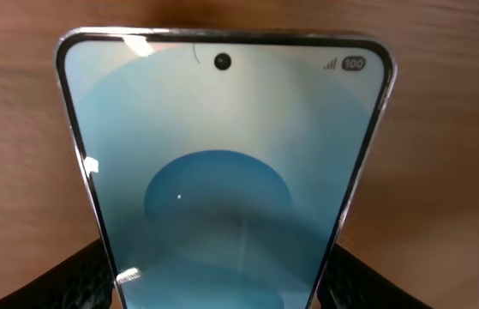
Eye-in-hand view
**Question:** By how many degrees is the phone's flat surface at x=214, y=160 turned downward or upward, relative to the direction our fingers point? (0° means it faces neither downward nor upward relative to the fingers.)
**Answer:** Downward by 2 degrees

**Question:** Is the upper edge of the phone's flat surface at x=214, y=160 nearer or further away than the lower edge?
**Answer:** Nearer

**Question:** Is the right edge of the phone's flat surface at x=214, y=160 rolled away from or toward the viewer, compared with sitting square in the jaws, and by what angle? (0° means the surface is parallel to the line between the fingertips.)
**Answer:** Toward the viewer by 1 degree

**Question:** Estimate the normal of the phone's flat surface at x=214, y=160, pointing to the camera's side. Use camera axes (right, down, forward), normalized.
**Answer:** [0.06, 0.47, -0.88]

